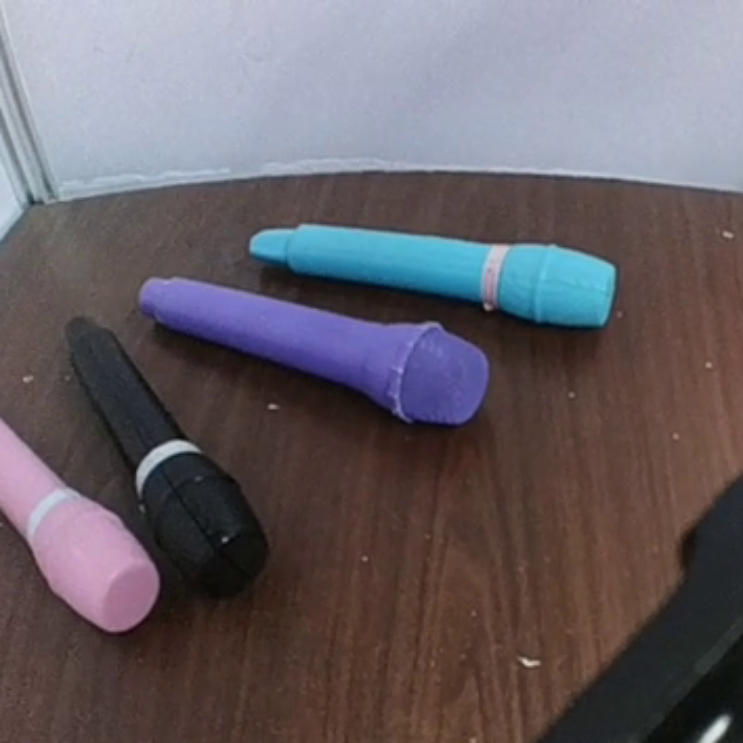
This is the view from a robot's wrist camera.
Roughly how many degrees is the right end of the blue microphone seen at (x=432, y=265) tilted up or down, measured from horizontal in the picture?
9 degrees down
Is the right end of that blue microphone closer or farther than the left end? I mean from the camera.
Closer
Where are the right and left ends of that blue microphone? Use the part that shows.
(x=612, y=299) and (x=250, y=242)
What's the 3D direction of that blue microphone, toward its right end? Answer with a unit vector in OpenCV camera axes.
[0.88, 0.19, -0.44]
